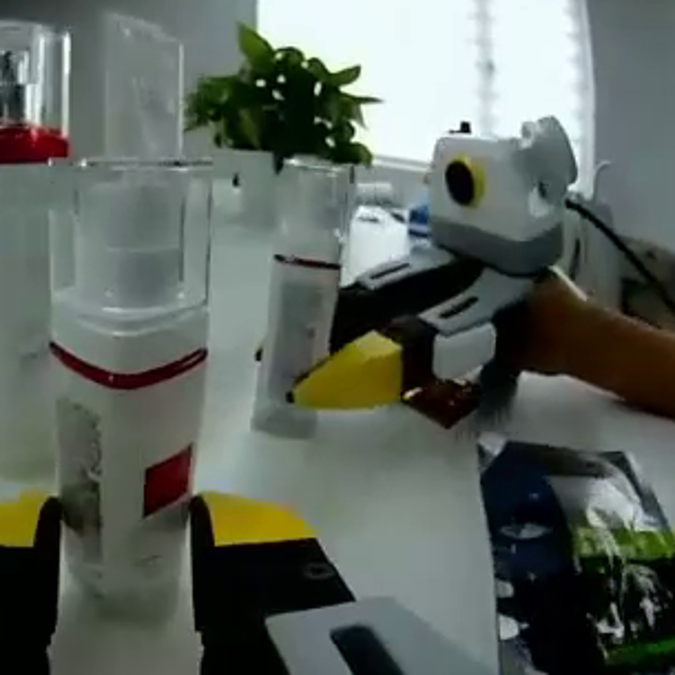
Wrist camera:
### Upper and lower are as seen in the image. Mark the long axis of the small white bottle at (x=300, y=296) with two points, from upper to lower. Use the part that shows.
(x=319, y=159) and (x=269, y=432)

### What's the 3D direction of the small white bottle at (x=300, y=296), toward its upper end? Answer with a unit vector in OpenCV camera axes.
x=0.22, y=-0.91, z=-0.34

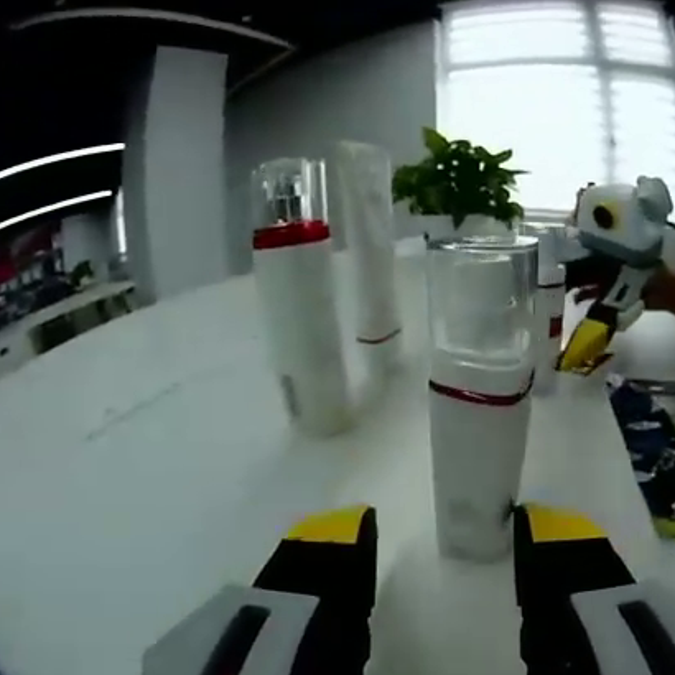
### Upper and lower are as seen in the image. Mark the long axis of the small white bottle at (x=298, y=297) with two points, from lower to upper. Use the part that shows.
(x=324, y=436) and (x=287, y=158)

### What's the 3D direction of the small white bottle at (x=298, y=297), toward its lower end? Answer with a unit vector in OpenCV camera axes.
x=0.14, y=0.96, z=0.26

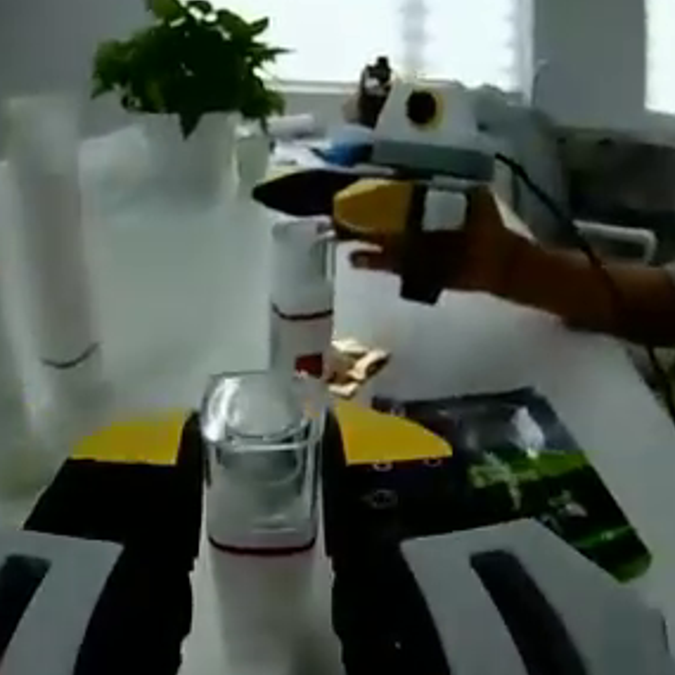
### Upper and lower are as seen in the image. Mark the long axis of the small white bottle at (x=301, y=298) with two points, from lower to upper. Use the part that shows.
(x=300, y=377) and (x=300, y=218)

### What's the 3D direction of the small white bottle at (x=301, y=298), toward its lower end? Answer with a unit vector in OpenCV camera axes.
x=-0.03, y=0.89, z=0.45

